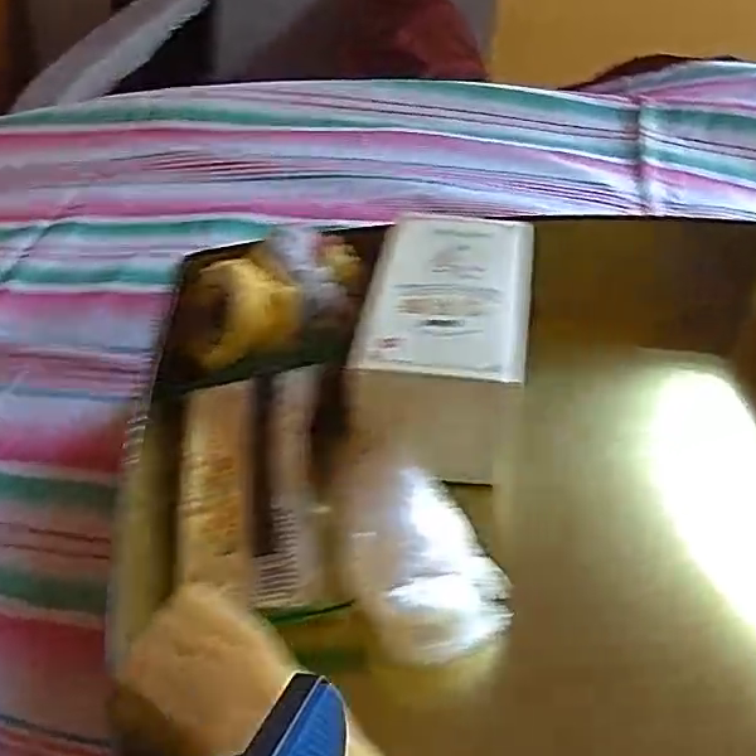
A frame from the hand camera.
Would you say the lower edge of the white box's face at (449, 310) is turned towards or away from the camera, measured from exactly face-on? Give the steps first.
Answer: Normal (right, down, forward): x=-0.03, y=-0.72, z=-0.69
Result: towards the camera
